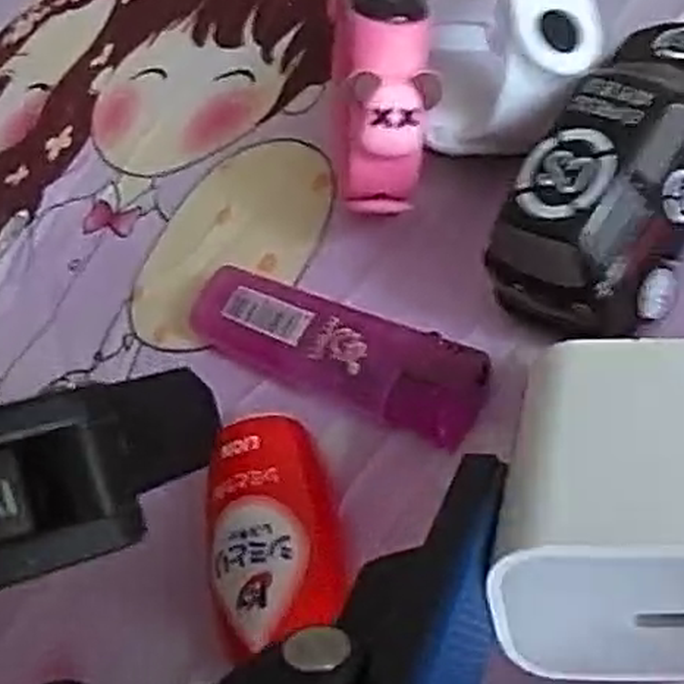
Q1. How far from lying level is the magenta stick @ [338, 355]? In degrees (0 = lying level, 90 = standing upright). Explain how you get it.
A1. Ends: right [482, 410]; left [196, 296]
Axis, left to right (right, down, forward): x=0.70, y=0.26, z=-0.66
Up: x=-0.51, y=-0.48, z=-0.71
Result: 1°

